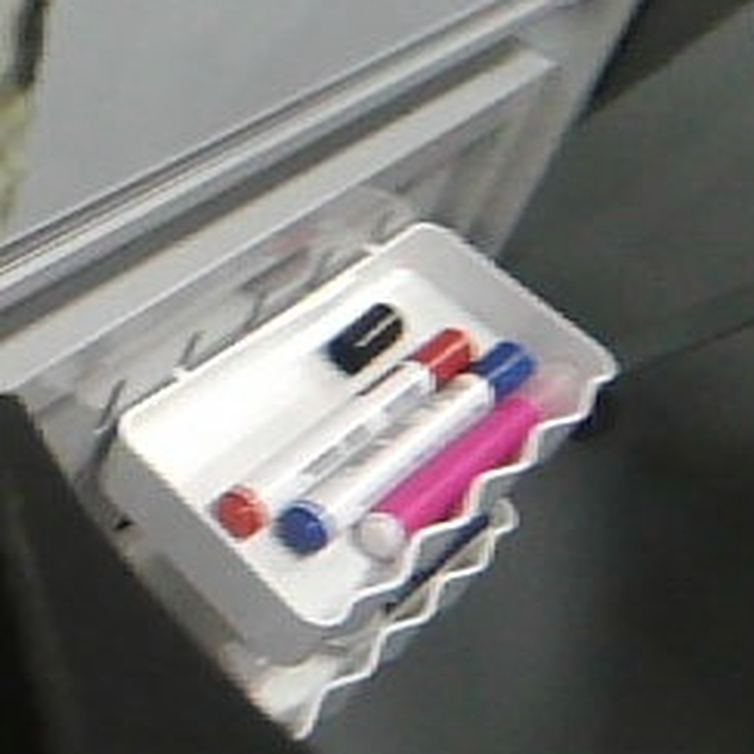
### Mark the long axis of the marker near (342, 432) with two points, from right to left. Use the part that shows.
(468, 339) and (220, 523)

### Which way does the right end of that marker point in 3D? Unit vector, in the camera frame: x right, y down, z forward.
x=0.53, y=-0.40, z=0.75

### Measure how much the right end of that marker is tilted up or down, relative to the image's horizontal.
up by 37°

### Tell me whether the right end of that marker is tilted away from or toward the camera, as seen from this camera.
away

